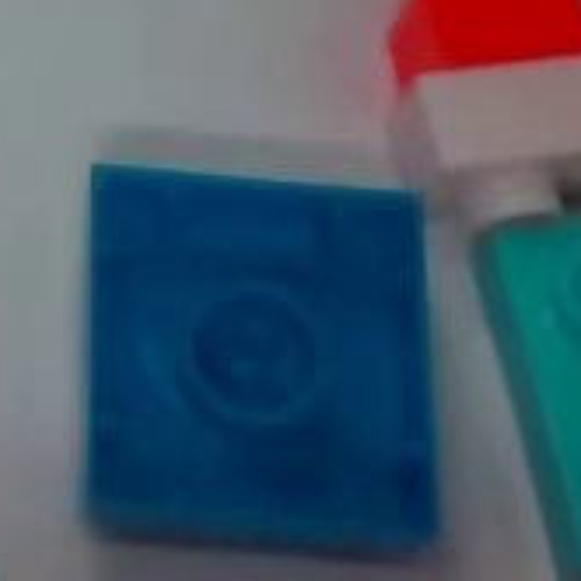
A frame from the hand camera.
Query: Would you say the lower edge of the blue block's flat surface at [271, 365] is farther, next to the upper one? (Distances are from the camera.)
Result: No.
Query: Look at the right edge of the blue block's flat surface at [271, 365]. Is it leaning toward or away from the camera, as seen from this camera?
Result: Away.
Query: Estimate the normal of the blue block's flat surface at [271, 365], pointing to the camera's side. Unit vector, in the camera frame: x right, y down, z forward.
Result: [0.18, -0.25, -0.95]
